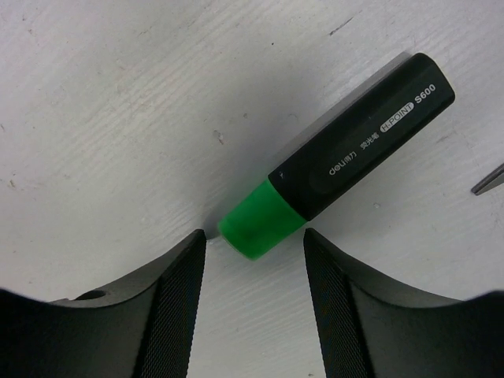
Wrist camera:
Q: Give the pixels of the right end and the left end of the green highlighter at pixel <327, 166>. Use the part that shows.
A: <438, 66> and <234, 249>
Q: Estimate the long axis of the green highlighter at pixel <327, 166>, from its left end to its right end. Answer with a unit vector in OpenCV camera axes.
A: (0.70, -0.66, -0.28)
